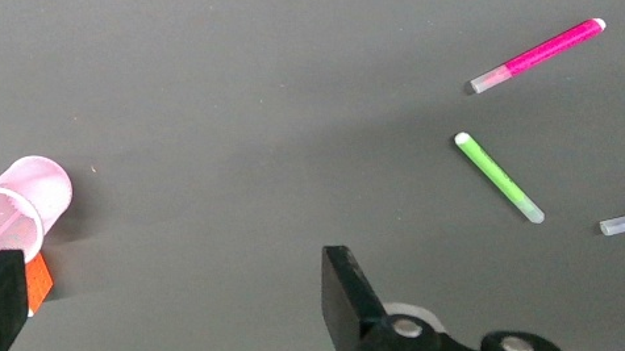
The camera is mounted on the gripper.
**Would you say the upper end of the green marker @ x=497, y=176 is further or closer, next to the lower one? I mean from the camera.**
closer

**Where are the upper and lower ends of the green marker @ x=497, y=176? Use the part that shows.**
x=457, y=134 and x=541, y=222

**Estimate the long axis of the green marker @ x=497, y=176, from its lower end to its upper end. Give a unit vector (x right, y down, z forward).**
(-0.66, -0.65, -0.37)

